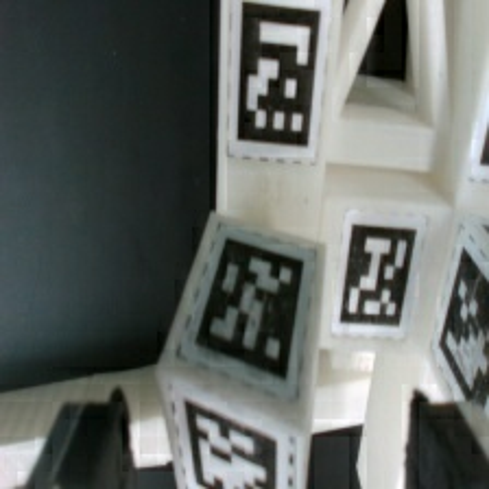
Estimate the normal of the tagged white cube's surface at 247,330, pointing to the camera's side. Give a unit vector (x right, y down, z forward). x=-0.07, y=-0.73, z=-0.68
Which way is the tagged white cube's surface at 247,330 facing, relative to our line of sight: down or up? Up
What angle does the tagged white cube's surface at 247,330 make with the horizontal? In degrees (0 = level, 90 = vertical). 74°
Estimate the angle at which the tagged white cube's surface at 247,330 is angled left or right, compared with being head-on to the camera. 5° left
